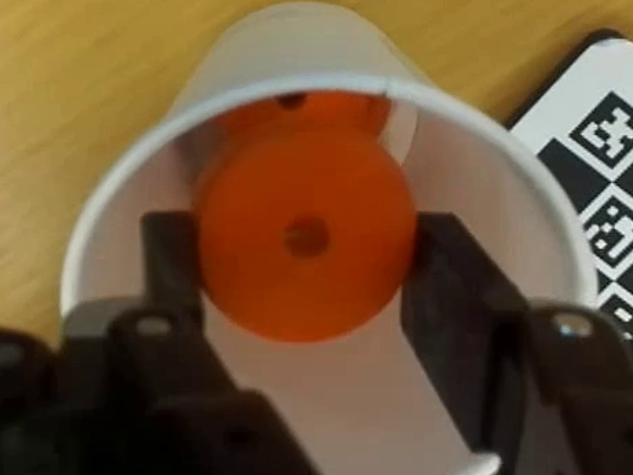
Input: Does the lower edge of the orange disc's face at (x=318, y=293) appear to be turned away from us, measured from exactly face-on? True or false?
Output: True
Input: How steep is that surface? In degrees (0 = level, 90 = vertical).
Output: 10°
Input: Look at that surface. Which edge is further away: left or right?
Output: Right
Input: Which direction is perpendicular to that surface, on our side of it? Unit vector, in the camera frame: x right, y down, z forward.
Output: x=0.15, y=0.34, z=-0.93
